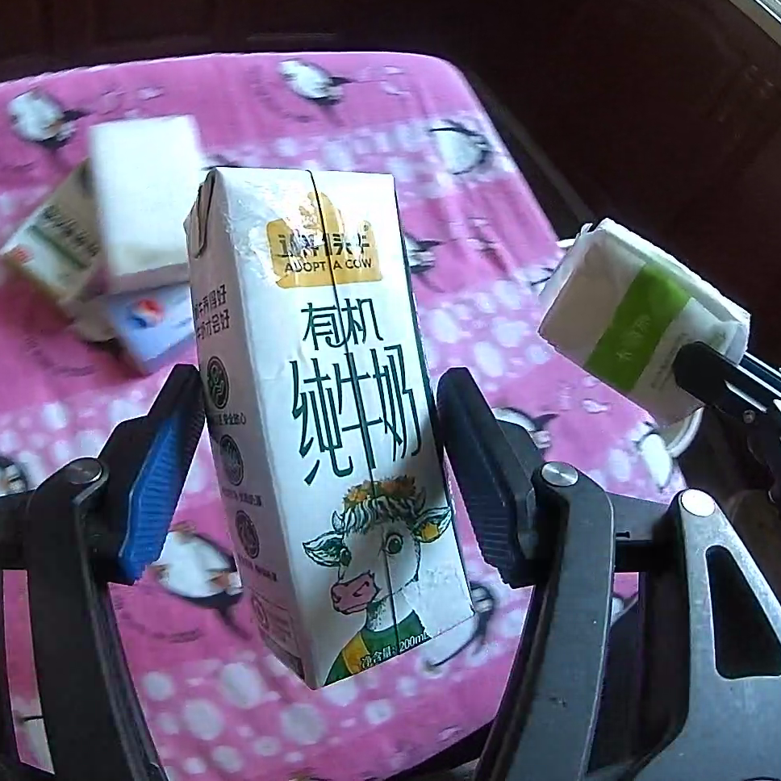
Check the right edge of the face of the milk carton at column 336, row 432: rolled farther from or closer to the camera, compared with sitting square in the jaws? Farther.
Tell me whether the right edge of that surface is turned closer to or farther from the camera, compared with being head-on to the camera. Farther.
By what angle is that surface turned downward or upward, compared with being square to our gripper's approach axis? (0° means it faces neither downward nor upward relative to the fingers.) 33° up.
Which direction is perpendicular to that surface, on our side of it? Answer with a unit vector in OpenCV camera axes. [0.51, -0.05, -0.86]
